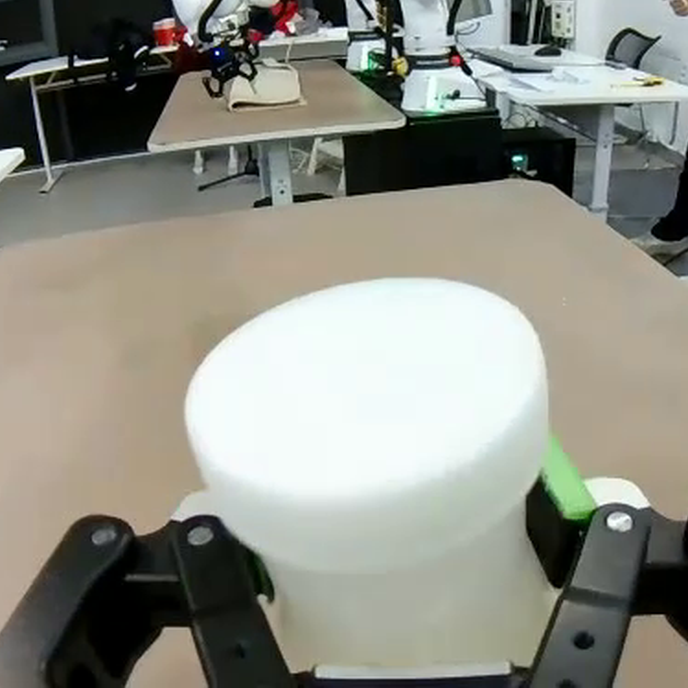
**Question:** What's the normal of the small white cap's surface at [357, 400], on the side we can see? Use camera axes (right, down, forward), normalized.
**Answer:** [-0.14, -0.82, -0.56]

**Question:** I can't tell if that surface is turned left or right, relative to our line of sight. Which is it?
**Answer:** left

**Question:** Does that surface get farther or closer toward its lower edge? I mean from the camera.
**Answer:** closer

